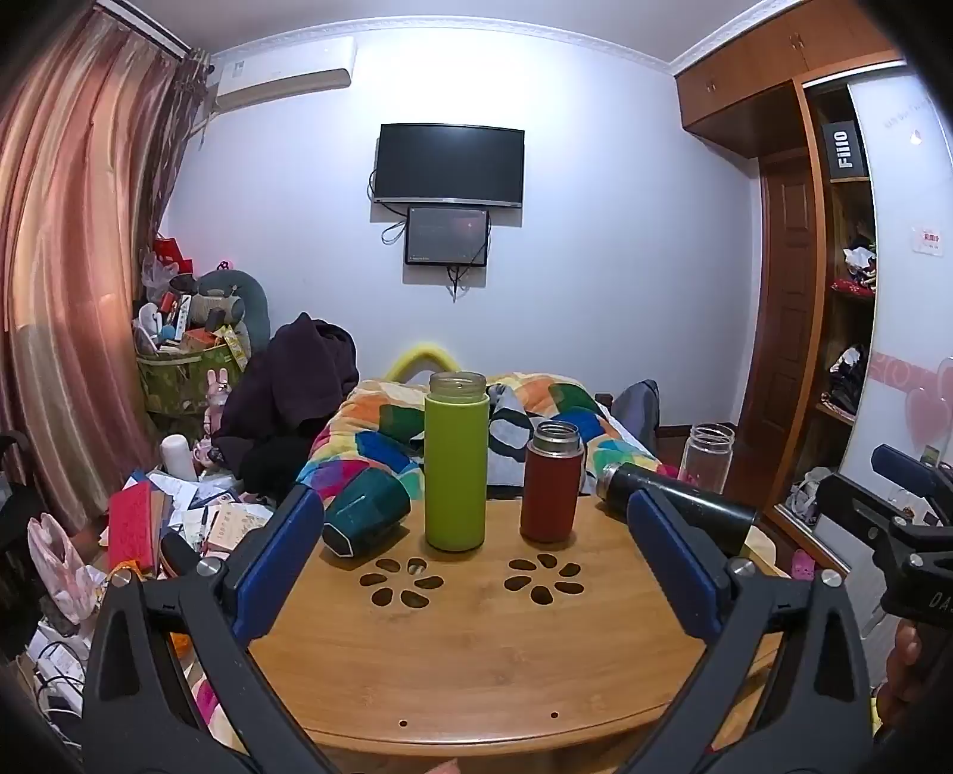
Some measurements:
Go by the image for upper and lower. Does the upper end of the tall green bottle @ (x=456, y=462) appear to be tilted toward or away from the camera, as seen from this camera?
toward the camera

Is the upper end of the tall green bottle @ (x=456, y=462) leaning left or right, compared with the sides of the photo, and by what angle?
0°

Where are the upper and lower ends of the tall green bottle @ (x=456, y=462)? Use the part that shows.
(x=456, y=372) and (x=456, y=551)

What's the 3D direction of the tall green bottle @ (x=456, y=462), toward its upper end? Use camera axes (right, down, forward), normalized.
[0.02, -0.99, -0.16]

